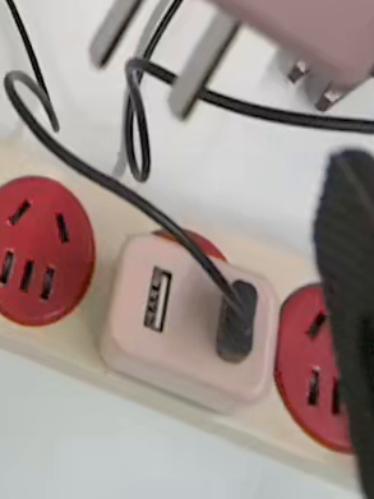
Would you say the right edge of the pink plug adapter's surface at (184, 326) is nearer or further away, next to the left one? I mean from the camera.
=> further away
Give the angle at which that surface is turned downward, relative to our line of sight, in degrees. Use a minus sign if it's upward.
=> -4
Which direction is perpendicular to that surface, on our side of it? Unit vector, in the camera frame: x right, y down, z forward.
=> [0.16, -0.12, -0.98]
